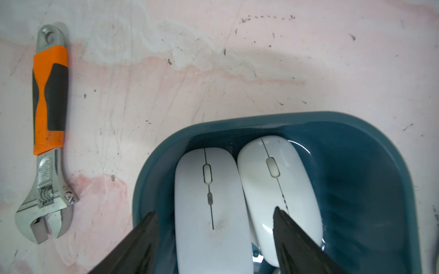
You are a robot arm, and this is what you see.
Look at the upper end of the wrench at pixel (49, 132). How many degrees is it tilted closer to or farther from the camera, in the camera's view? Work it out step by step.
Ends: upper (51, 24); lower (48, 240)
Axis, lower to upper (right, down, forward): [0.03, -1.00, -0.04]
Result: 2° closer to the camera

